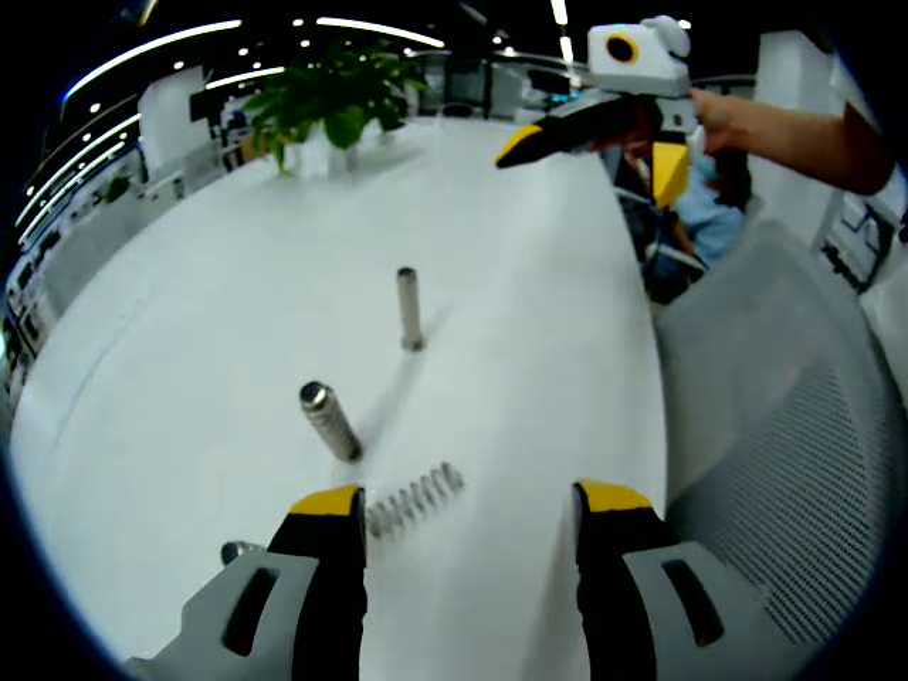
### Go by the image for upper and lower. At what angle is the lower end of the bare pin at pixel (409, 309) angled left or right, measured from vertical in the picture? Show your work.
Ends: lower (414, 351); upper (406, 267)
Result: 5 degrees right.

